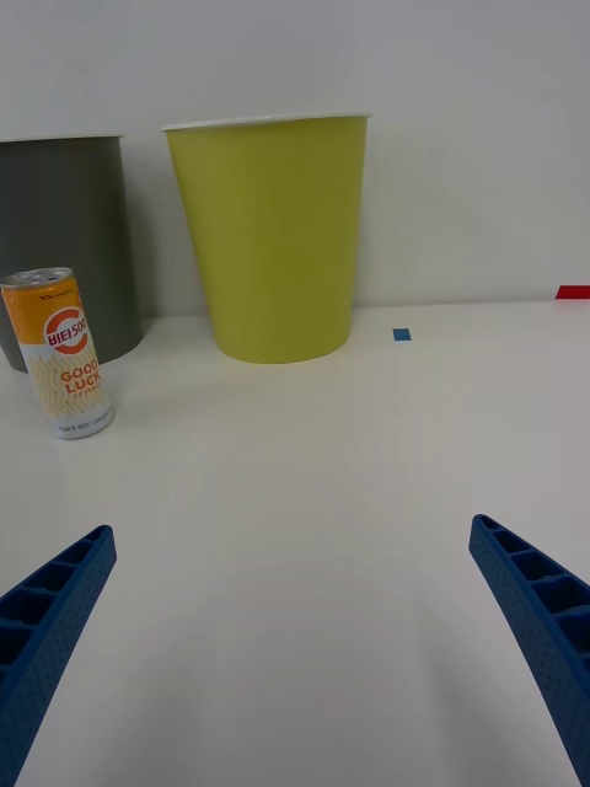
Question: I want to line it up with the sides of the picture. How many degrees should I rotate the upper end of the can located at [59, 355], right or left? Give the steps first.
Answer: Ends: upper [34, 269]; lower [83, 436]
Result: Turn it right by 16°.

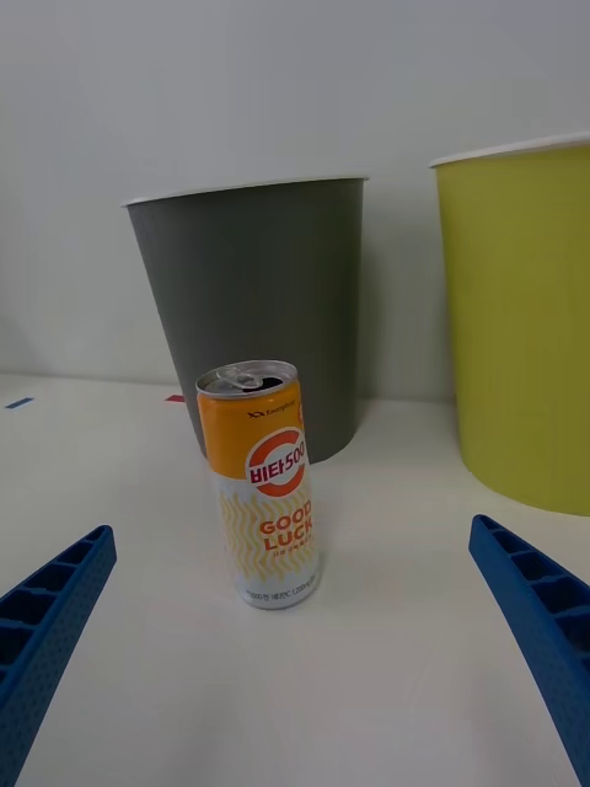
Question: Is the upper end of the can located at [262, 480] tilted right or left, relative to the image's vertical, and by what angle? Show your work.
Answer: Ends: upper [245, 361]; lower [280, 608]
Result: Left by 8°.

